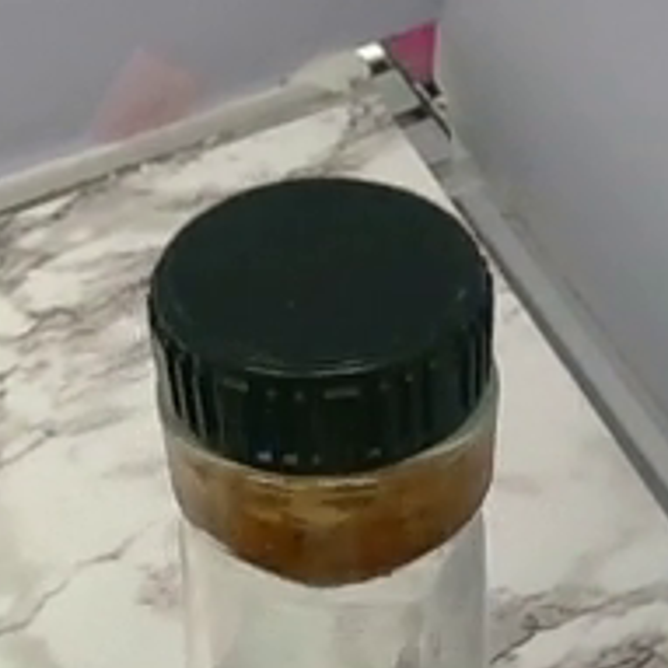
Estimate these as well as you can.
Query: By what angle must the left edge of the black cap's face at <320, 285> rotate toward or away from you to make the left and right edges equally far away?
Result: turn it 7° toward me
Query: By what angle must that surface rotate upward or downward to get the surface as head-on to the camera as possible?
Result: turn it 48° down
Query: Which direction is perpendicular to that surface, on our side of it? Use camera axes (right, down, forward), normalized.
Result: [-0.07, -0.72, -0.69]
